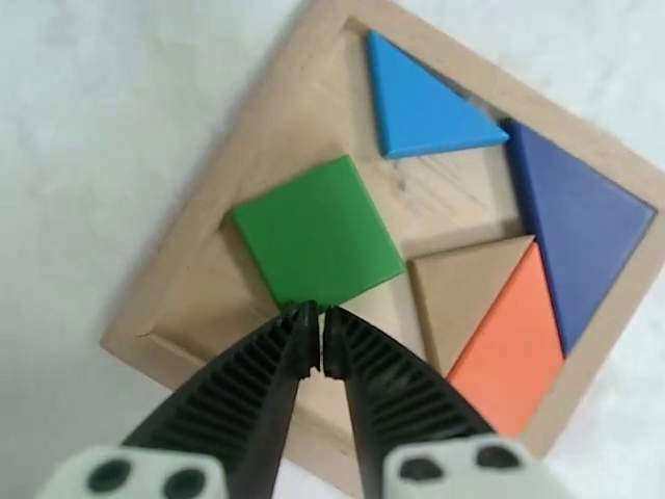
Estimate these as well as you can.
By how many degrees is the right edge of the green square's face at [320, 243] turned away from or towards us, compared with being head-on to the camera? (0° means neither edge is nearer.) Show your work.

Normal (right, down, forward): [0.02, 0.01, -1.00]
Result: 0°

